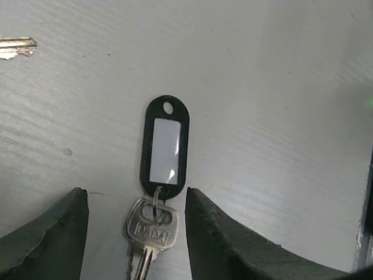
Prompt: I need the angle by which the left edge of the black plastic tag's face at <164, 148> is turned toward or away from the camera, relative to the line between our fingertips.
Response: 26° toward.

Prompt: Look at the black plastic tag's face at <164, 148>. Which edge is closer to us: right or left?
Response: Left.

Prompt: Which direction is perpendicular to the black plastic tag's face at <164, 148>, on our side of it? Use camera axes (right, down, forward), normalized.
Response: (0.53, -0.14, -0.83)

